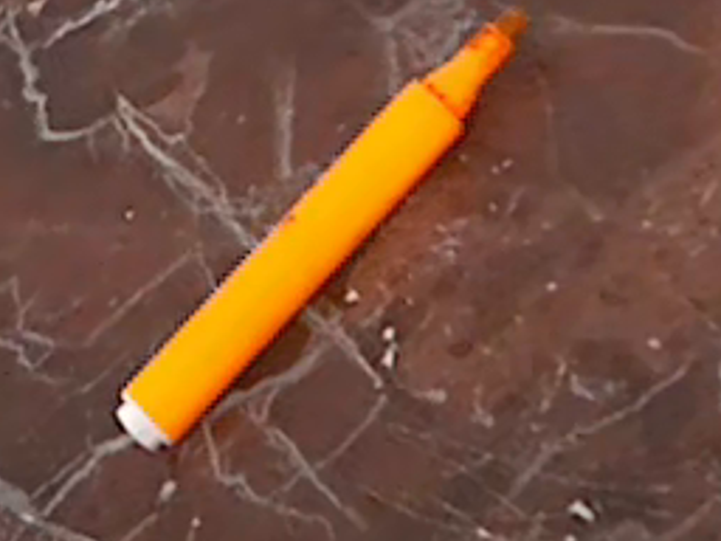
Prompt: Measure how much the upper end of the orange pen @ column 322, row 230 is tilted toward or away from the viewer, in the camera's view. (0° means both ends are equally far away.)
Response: away by 1 degree

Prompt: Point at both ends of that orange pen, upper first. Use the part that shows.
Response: column 520, row 16 and column 130, row 437

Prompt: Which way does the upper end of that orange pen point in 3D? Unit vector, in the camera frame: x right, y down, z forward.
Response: (0.69, -0.72, 0.01)

